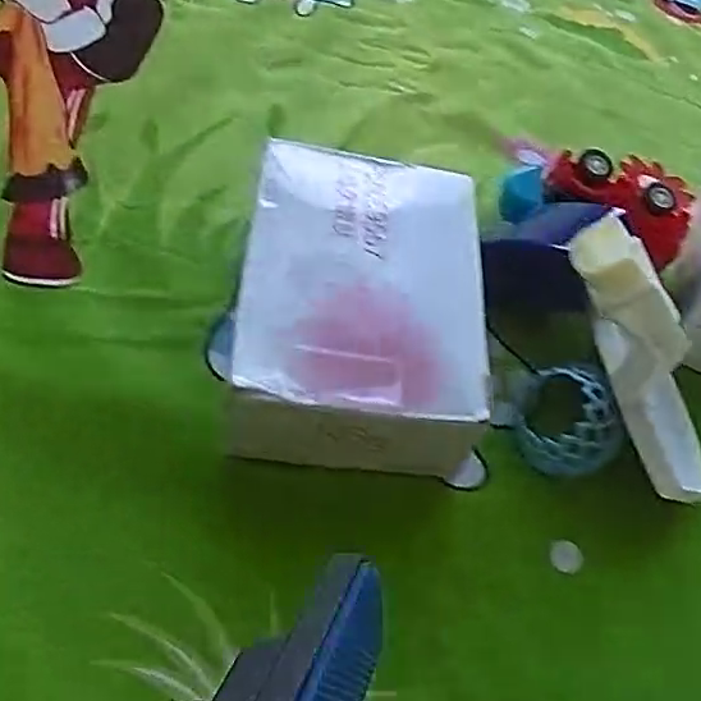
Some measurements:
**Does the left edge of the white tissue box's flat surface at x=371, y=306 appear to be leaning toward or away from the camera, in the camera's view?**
toward

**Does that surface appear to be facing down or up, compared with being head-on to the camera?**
up

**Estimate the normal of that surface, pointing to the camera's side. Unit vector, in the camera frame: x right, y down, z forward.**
(0.20, -0.51, -0.83)

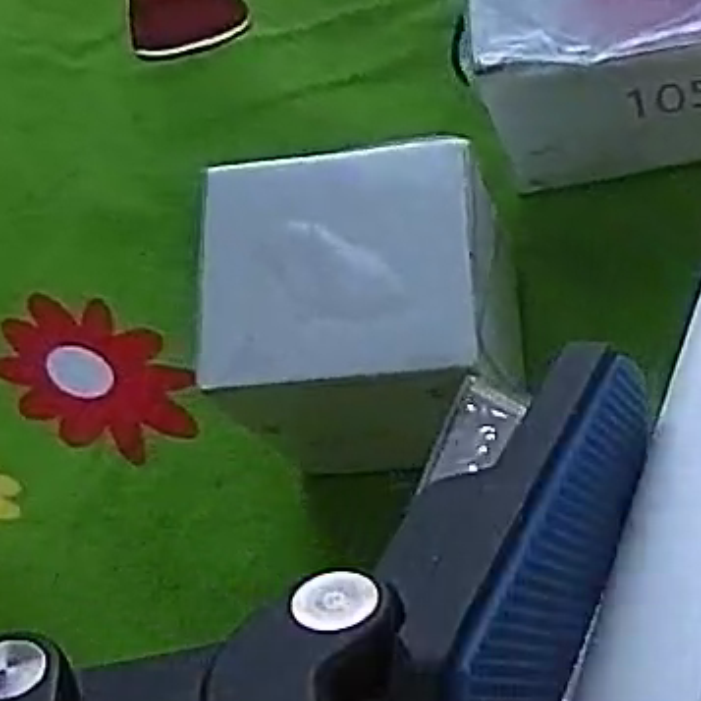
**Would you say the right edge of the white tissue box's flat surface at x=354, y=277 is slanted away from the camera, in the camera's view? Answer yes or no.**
no

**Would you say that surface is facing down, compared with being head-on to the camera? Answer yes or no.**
no

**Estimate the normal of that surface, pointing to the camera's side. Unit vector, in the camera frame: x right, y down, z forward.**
(-0.29, -0.33, -0.90)

